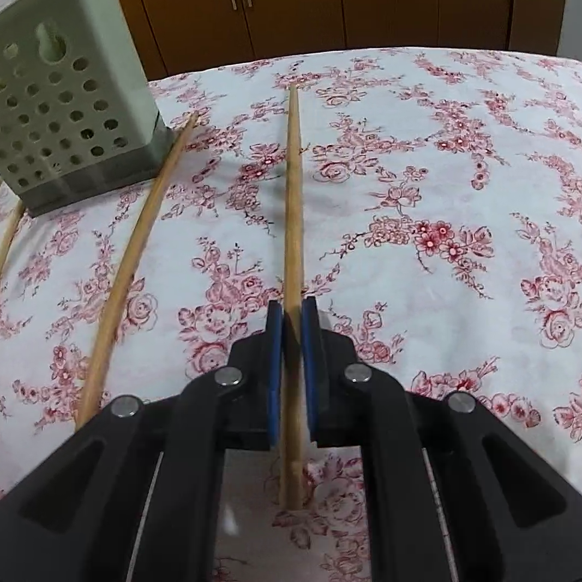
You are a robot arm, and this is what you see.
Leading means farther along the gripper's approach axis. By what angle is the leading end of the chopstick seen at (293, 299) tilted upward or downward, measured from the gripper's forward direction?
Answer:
Upward by 35°.
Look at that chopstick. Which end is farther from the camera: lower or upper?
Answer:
The upper end.
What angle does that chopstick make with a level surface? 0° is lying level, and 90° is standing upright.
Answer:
1°.
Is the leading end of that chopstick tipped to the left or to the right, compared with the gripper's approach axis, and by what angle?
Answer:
0°.
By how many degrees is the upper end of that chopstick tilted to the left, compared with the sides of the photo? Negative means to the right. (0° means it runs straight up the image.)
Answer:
0
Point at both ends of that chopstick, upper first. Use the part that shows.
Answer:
(294, 85) and (292, 509)
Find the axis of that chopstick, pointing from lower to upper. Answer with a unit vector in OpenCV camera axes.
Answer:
(0.01, -0.87, 0.49)
